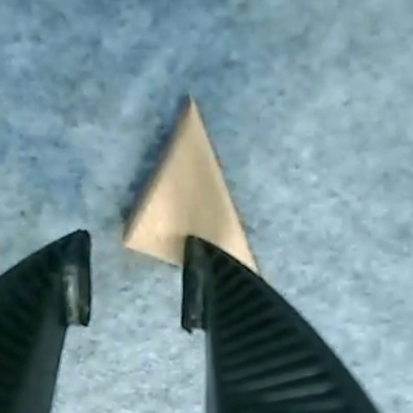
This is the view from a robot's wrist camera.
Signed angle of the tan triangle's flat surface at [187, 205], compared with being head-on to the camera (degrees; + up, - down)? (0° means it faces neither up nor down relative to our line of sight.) -32
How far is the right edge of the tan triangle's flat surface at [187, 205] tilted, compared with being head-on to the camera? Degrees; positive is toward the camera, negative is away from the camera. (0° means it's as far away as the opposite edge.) -6
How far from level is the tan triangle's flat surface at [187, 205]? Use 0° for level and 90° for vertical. 4°
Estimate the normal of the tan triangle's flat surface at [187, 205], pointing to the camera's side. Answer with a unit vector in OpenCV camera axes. x=0.11, y=0.53, z=-0.84
